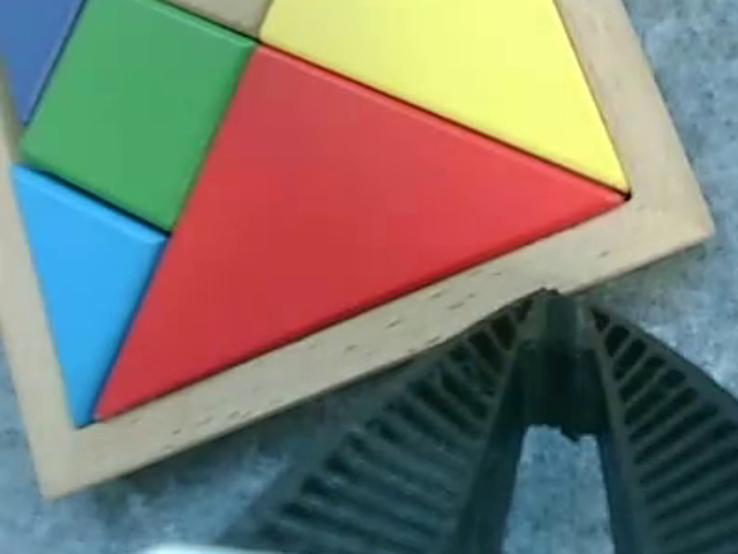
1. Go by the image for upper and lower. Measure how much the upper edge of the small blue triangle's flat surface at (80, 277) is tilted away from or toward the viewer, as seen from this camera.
1 degree toward.
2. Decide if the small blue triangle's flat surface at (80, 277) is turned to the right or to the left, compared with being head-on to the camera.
Left.
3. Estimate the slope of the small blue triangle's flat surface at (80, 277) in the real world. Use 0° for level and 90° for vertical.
1 degree.
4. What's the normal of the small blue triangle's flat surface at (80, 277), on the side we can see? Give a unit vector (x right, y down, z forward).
[-0.43, 0.03, -0.90]
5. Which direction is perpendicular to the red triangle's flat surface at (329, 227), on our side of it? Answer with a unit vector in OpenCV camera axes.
[-0.40, 0.06, -0.91]
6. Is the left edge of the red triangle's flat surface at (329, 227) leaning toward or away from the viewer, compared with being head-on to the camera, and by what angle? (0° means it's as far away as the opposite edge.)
26 degrees away.
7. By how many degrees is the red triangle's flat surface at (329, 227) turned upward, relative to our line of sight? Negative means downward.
0
